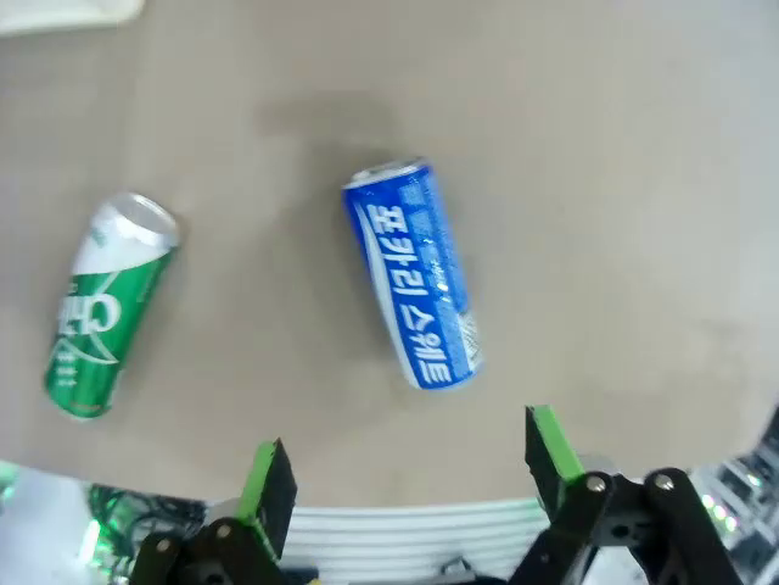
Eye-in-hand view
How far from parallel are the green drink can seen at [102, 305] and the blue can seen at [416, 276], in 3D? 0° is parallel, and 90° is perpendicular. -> 45 degrees
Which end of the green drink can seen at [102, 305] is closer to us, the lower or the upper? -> the upper end
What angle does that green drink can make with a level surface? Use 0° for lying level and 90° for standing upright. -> 0 degrees
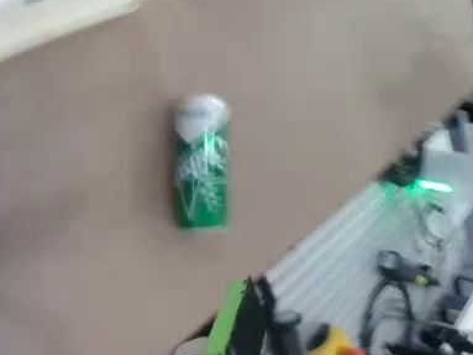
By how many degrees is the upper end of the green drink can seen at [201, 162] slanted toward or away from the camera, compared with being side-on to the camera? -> toward the camera by 3 degrees
